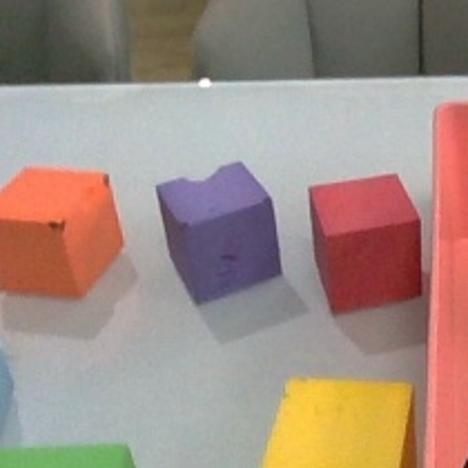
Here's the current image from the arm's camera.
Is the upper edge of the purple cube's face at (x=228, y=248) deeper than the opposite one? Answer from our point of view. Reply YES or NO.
NO
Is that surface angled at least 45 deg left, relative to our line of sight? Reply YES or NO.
NO
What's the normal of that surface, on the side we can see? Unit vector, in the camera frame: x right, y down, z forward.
[0.33, 0.51, -0.80]
